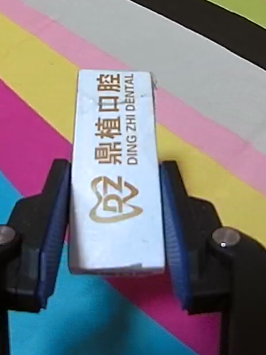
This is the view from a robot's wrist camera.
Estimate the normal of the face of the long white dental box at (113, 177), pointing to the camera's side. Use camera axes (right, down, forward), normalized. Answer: (0.07, -0.44, -0.90)
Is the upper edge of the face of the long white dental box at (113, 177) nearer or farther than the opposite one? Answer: Farther.
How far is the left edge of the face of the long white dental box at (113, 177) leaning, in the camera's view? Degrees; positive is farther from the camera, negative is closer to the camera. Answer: -1
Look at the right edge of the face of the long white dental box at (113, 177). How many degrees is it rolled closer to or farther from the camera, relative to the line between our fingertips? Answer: Farther by 1°.
